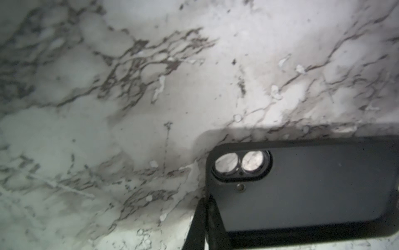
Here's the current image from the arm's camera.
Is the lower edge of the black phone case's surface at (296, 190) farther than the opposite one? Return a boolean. True
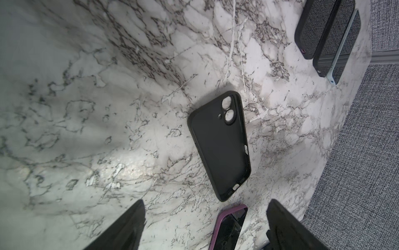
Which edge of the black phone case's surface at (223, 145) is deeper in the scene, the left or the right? The right edge
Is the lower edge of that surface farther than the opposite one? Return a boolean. True
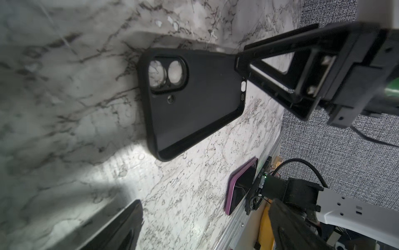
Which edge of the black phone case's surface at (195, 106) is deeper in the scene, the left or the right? The right edge
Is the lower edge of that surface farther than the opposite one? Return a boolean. True
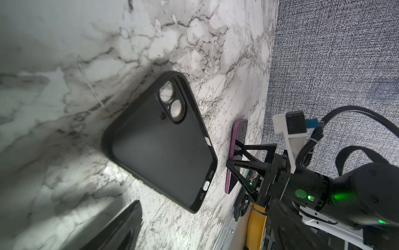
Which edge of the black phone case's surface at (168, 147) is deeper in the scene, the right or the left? The right edge
